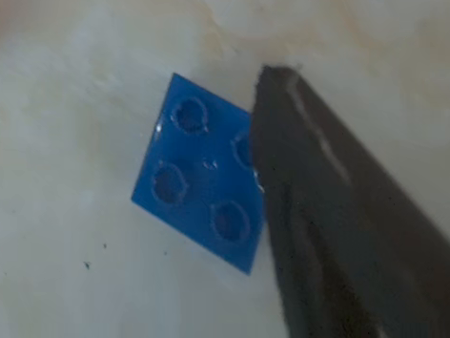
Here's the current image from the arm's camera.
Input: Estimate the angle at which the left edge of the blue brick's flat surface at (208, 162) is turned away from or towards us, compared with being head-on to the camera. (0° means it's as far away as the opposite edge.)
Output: 2° towards
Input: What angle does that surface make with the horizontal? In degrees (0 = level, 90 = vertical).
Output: 2°
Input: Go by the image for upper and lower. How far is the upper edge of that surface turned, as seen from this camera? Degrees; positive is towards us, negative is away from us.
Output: 1
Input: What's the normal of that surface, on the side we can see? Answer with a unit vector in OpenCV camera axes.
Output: x=0.05, y=0.03, z=-1.00
